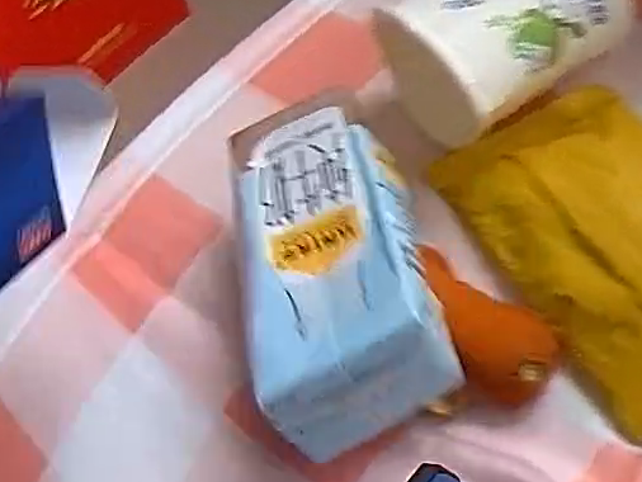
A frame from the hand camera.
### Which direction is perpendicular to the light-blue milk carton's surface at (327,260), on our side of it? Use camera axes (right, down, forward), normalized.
x=-0.47, y=-0.55, z=-0.69

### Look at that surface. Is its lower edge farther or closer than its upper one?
Closer.

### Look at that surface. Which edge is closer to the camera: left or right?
Right.

